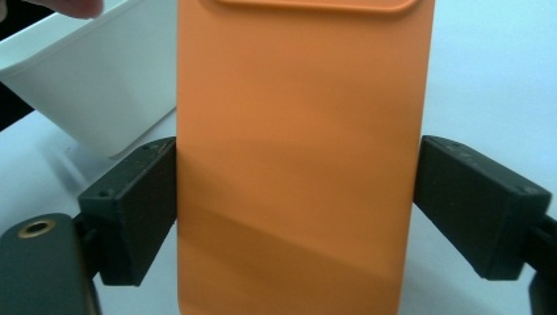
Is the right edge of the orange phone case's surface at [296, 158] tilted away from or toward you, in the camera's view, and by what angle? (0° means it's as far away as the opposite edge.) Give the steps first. Normal (right, down, forward): x=-0.10, y=0.09, z=-0.99
Result: toward me by 2°
